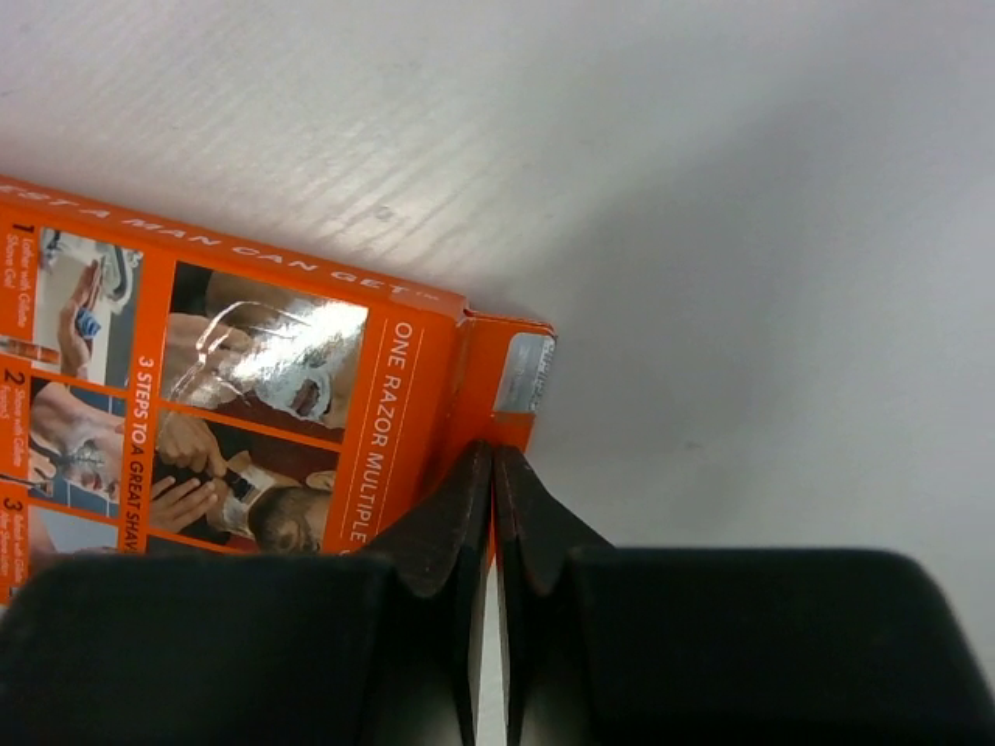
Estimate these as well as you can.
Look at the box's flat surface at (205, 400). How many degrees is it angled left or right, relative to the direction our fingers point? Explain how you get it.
Normal (right, down, forward): (-0.05, 0.27, -0.96)
Fingers: (0.00, -0.76, 0.64)
Result: 4° left
